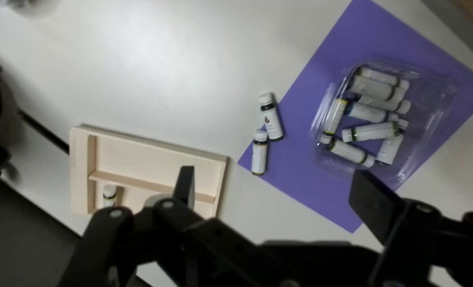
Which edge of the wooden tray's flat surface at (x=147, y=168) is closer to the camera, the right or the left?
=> the right edge
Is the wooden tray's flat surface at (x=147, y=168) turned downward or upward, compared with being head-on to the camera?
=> downward
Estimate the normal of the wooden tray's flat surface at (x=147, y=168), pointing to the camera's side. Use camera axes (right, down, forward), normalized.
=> (-0.08, 0.35, -0.93)
